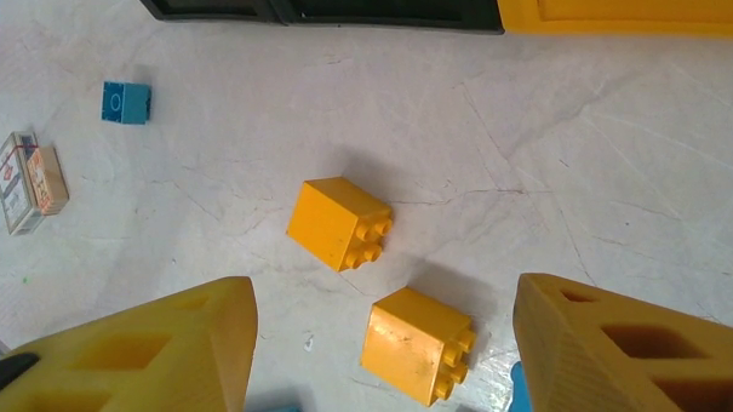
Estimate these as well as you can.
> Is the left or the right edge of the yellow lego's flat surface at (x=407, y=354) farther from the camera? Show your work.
Normal (right, down, forward): [-0.57, 0.11, -0.82]
Result: Left
